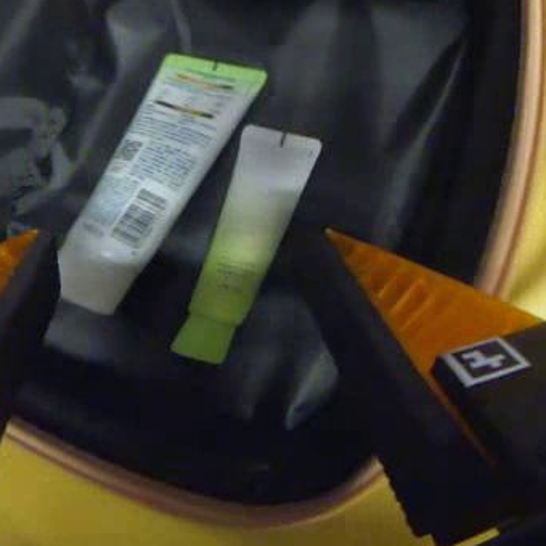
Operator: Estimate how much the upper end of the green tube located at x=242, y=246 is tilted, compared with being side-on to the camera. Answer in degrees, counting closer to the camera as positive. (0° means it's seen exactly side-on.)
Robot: -4
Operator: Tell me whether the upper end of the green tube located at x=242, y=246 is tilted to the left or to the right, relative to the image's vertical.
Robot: to the right
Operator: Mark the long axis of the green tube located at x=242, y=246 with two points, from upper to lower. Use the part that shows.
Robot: x=281, y=131 and x=196, y=359
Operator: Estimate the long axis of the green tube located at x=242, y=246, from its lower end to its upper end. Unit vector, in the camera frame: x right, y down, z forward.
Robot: (0.28, -0.96, 0.03)
